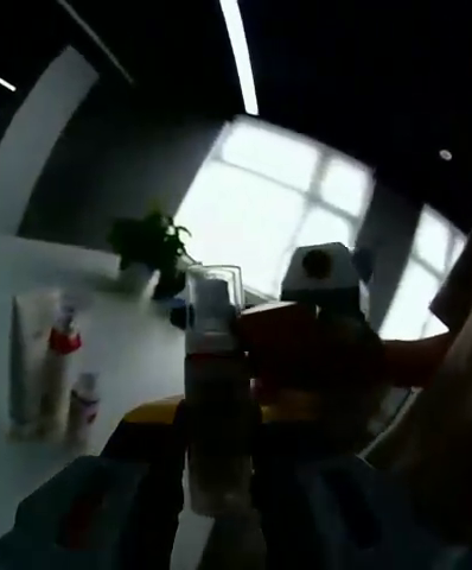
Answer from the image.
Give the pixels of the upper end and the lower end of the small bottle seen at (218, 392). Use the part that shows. (210, 266) and (226, 515)
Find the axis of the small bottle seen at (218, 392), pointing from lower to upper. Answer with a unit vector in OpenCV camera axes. (-0.10, -0.92, 0.37)
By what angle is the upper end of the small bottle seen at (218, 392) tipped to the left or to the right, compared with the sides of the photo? Left by 4°
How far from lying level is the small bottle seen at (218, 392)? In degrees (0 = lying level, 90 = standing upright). 50°
